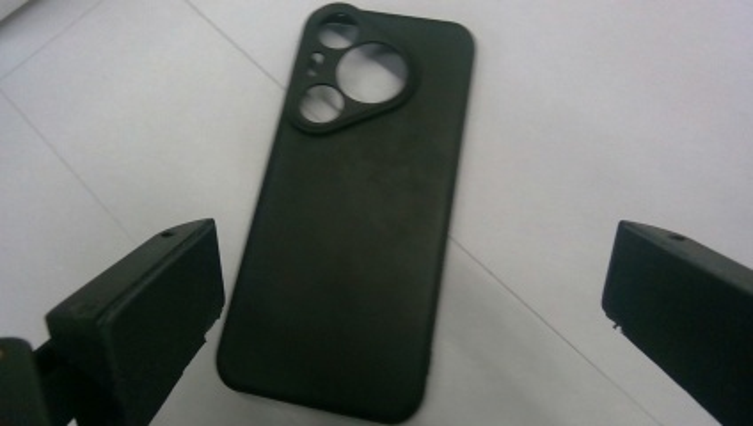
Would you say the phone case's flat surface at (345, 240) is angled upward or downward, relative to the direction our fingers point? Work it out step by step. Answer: Normal (right, down, forward): x=-0.02, y=-0.20, z=-0.98
Fingers: x=-0.01, y=-0.31, z=0.95
Result: Upward.
